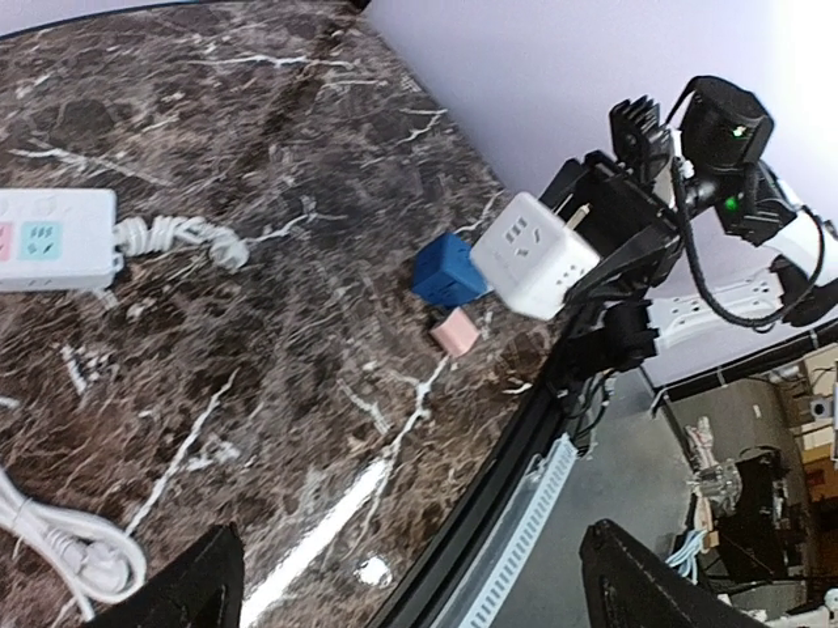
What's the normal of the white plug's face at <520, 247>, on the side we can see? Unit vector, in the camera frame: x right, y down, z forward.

(-0.64, -0.14, -0.75)

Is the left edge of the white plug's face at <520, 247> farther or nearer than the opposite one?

Farther.

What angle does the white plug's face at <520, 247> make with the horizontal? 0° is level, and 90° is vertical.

79 degrees.

